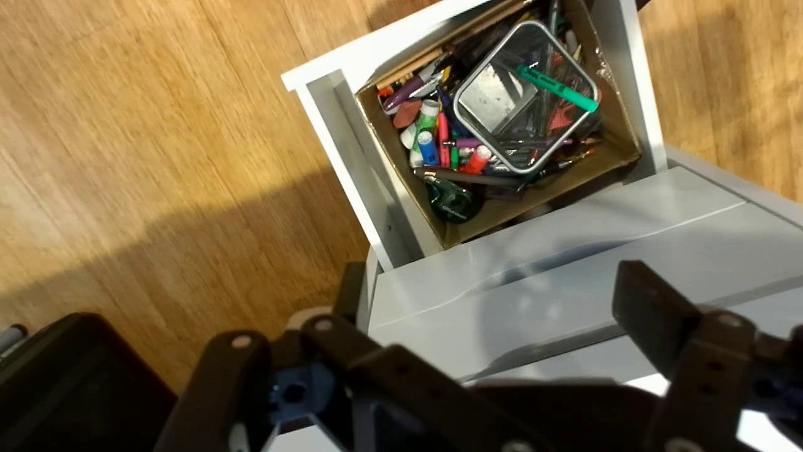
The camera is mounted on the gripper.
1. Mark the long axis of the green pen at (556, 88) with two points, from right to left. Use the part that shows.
(597, 109) and (517, 67)
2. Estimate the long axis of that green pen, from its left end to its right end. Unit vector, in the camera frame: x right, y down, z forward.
(0.90, 0.43, 0.08)
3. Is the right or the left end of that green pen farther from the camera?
Right.
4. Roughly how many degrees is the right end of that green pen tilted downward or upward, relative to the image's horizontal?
Down by 27°.
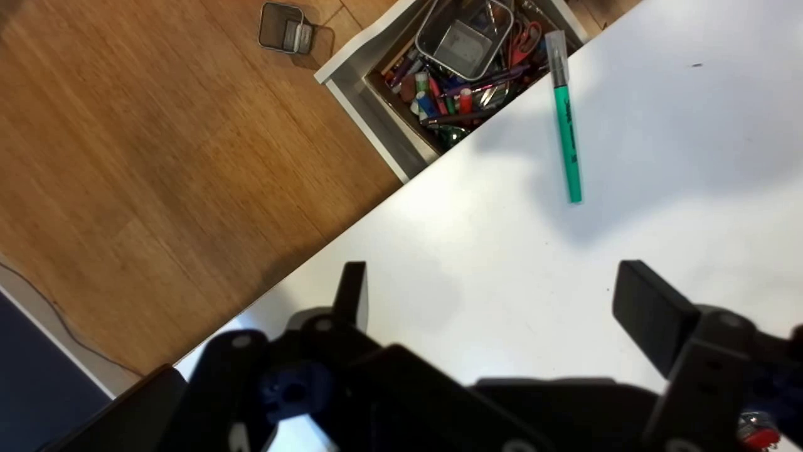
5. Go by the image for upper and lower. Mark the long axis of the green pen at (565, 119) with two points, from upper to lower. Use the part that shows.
(553, 31) and (576, 202)
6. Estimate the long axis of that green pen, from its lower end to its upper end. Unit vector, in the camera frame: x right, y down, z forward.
(-0.20, -0.96, -0.17)
